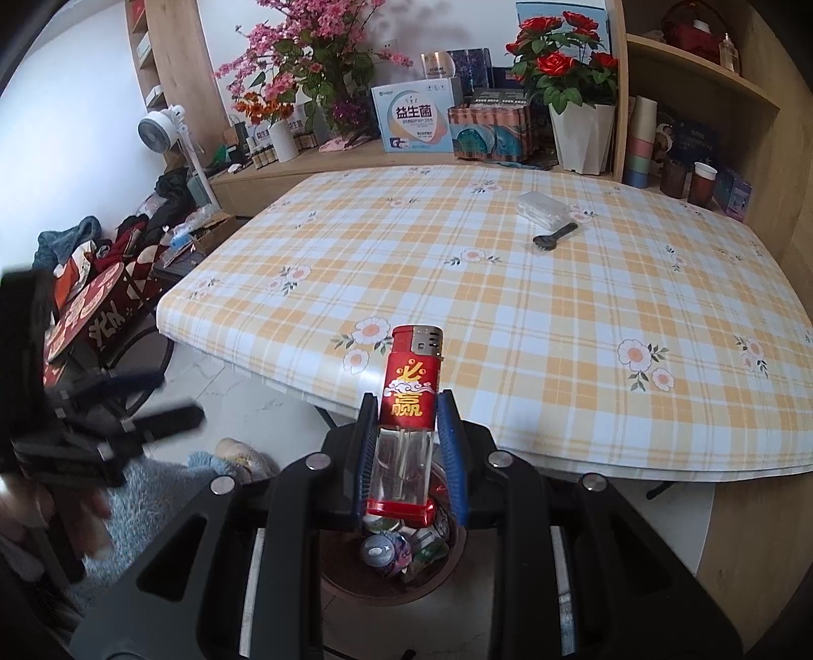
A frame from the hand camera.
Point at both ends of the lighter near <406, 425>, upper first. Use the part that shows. <417, 324> and <395, 524>
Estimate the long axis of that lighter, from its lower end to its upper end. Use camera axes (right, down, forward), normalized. [0.10, -0.89, 0.44]
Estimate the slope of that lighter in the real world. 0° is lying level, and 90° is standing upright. 15 degrees
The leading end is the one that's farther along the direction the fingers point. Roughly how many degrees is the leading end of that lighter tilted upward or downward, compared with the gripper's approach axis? Upward by 48 degrees
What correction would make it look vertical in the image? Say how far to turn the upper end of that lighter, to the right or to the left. Turn it to the left by 6 degrees
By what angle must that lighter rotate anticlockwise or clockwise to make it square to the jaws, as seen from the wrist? Turn it anticlockwise by 8 degrees
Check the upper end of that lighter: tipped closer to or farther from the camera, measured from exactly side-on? Farther from the camera
